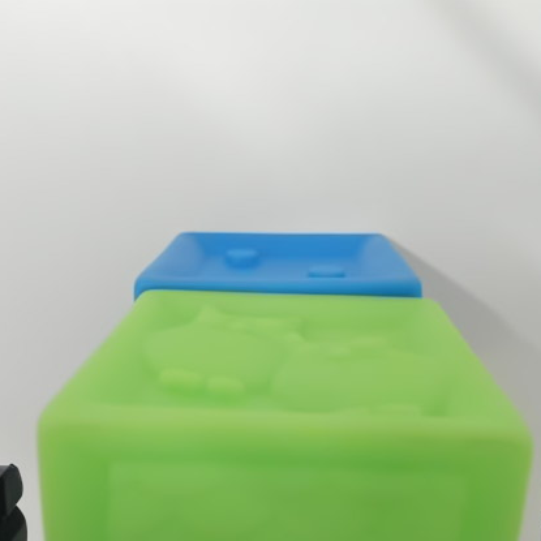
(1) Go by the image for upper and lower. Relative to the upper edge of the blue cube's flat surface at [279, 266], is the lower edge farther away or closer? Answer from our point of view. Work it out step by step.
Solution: Normal (right, down, forward): (0.02, -0.97, -0.23)
Result: closer
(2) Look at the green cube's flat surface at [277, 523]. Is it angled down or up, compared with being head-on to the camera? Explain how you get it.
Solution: Normal (right, down, forward): (-0.02, 0.19, -0.98)
Result: down
